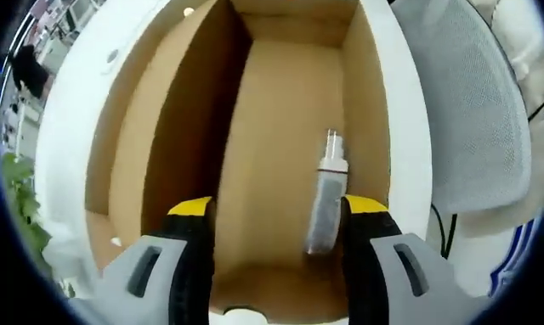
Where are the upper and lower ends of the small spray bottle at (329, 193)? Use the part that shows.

(336, 130) and (317, 255)

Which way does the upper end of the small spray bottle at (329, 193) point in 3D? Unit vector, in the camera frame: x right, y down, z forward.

(0.19, -0.97, 0.15)

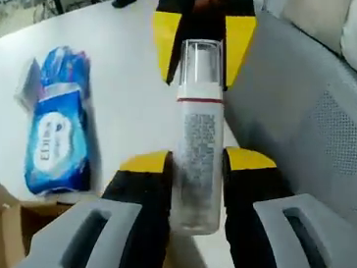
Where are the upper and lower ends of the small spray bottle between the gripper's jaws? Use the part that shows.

(203, 40) and (194, 234)

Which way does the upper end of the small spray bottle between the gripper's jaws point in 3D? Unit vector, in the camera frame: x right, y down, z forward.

(0.08, -0.99, 0.12)

